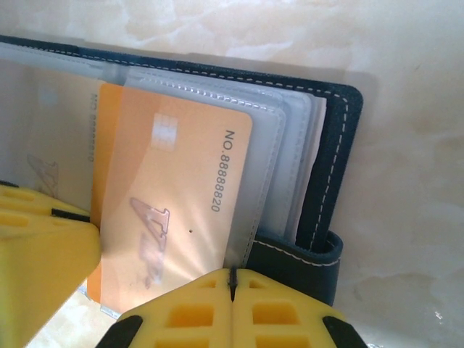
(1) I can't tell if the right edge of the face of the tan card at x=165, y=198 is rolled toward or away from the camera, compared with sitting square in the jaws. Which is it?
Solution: toward the camera
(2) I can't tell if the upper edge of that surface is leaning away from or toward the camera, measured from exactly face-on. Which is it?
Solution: toward the camera
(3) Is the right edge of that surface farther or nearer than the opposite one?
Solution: nearer
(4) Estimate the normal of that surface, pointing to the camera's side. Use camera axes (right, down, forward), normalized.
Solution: [-0.35, 0.17, -0.92]
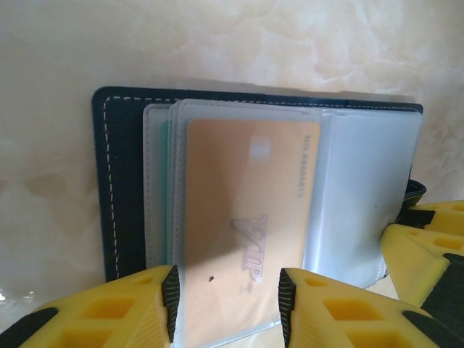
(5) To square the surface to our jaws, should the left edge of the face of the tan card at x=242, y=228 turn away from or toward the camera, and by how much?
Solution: turn it away from the camera by 27 degrees
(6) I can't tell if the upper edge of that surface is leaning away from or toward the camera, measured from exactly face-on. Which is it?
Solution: toward the camera
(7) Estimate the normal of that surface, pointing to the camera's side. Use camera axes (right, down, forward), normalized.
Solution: [0.47, 0.22, -0.86]
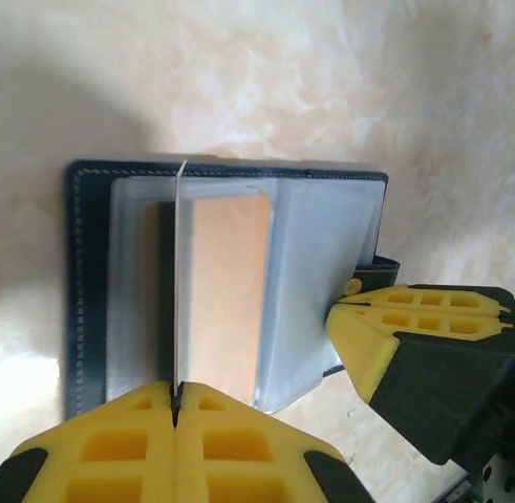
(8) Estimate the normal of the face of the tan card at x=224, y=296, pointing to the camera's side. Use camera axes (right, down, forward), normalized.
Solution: [0.73, 0.19, -0.66]
